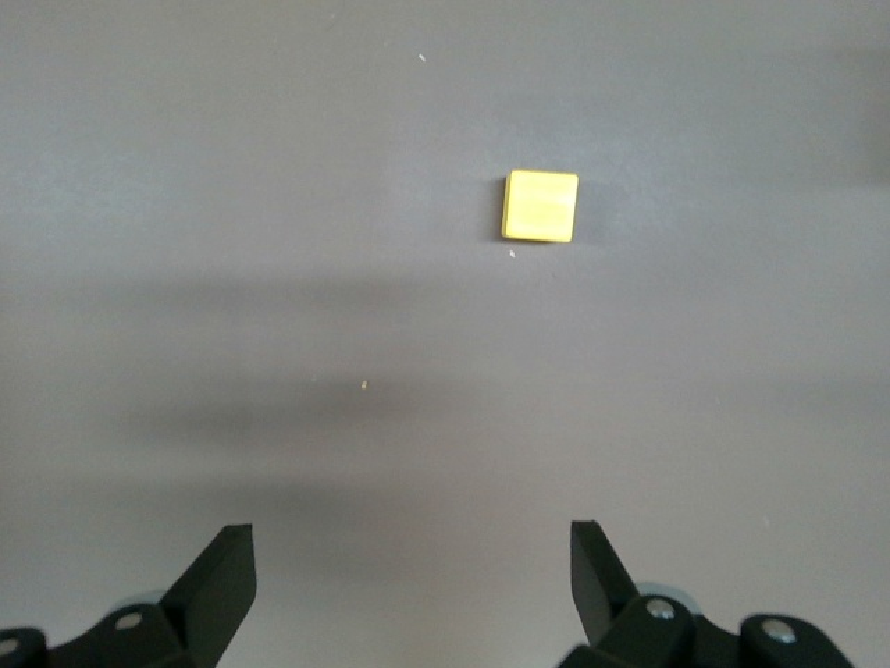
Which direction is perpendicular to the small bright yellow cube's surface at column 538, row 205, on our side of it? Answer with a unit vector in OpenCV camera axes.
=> (-0.04, 0.18, -0.98)
